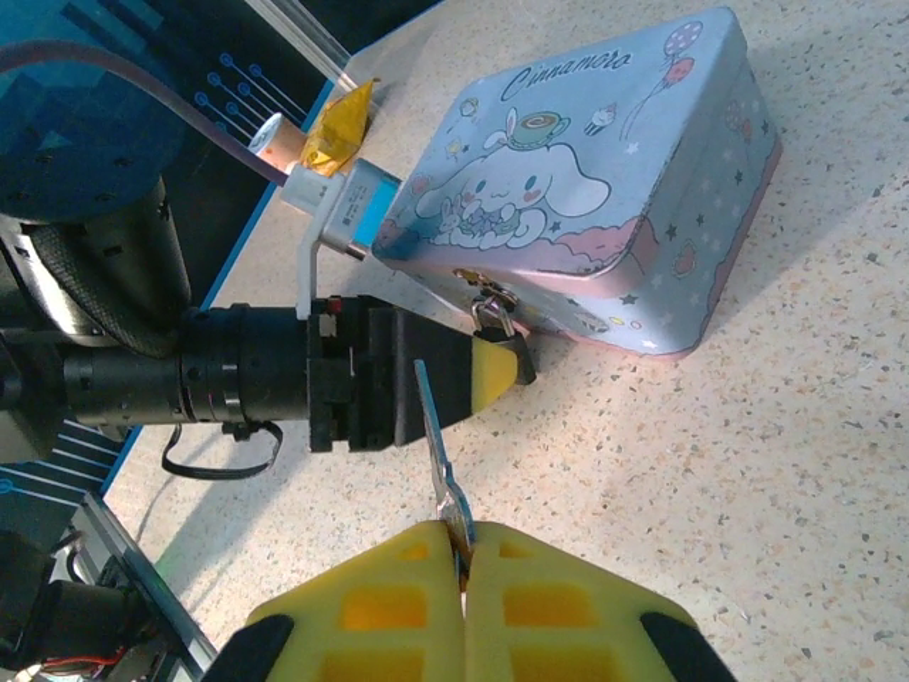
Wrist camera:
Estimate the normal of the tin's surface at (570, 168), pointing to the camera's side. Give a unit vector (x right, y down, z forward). (-0.65, -0.45, -0.62)
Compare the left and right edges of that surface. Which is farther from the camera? left
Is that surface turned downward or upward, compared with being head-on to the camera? up
